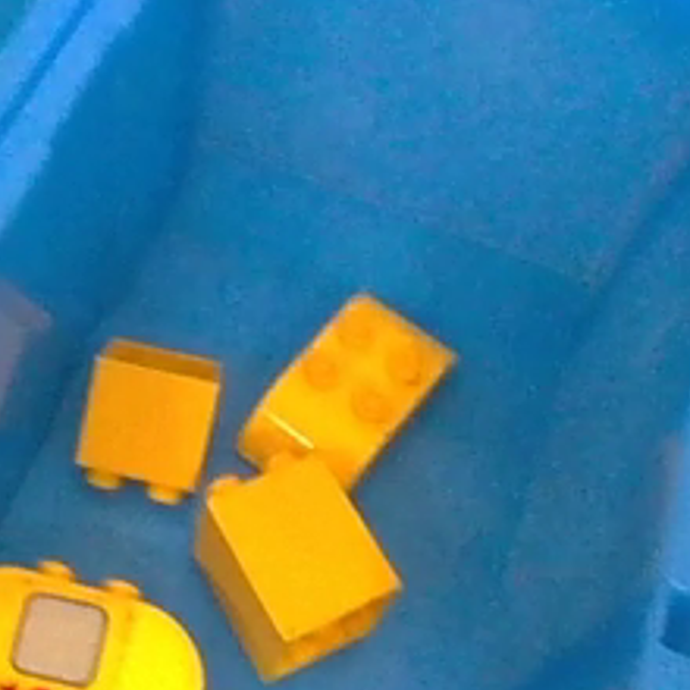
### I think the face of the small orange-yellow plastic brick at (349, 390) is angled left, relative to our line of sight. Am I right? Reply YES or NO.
NO

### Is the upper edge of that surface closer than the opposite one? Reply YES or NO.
NO

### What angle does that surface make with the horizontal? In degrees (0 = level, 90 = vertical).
3°

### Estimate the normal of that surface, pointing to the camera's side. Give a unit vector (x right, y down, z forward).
x=0.26, y=-0.52, z=-0.81

